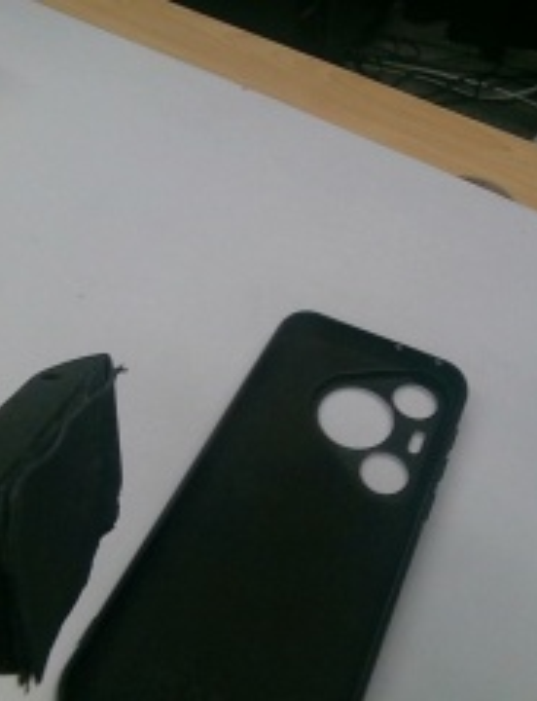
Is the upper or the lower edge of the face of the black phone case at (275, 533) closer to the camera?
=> Lower.
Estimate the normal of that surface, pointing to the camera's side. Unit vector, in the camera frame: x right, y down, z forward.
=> (0.04, -0.64, -0.77)
